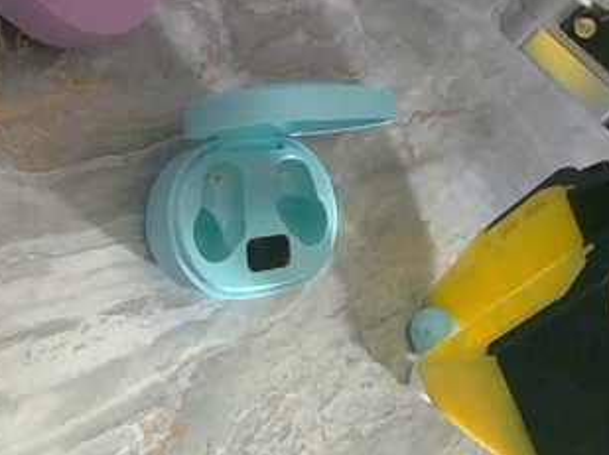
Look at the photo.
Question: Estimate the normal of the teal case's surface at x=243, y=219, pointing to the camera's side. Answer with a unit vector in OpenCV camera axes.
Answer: [0.68, -0.06, -0.73]

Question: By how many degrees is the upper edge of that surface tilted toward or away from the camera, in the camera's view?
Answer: 4° away from the camera

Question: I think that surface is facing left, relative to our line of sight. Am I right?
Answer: Nope

